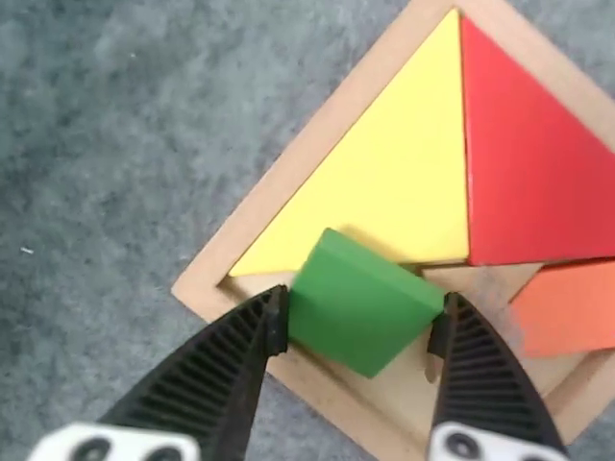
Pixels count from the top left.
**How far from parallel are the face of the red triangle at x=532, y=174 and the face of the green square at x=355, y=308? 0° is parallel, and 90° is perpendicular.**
28°

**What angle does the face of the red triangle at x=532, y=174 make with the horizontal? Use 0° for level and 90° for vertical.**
1°

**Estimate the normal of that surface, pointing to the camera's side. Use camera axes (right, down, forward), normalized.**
x=0.02, y=0.12, z=-0.99

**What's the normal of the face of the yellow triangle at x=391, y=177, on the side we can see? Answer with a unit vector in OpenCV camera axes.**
x=-0.01, y=0.13, z=-0.99

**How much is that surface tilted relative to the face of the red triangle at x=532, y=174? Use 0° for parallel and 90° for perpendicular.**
2°

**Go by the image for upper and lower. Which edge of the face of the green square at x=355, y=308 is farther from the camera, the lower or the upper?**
lower

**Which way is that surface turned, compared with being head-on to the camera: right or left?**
left

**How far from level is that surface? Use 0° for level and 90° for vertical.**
27°

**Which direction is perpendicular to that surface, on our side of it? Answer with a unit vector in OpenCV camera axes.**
x=-0.25, y=0.49, z=-0.84

